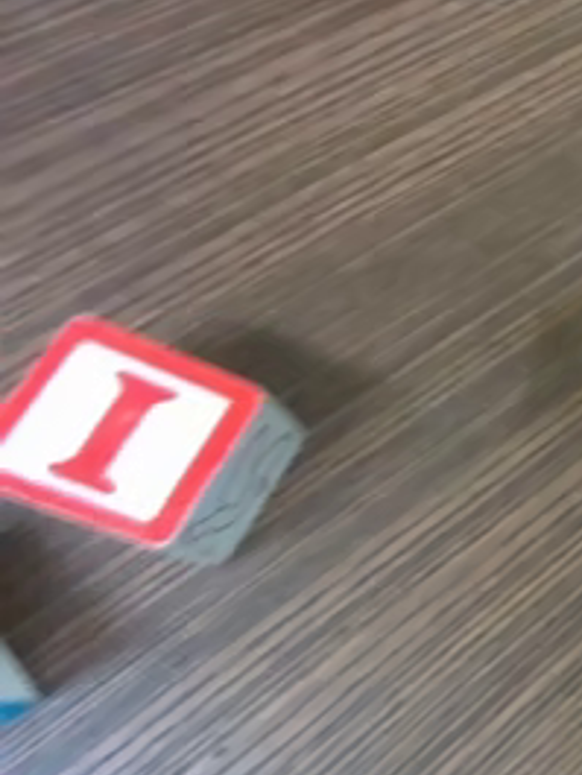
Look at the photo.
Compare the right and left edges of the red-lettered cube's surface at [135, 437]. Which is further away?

The left edge.

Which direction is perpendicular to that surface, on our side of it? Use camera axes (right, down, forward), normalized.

x=-0.19, y=-0.25, z=-0.95

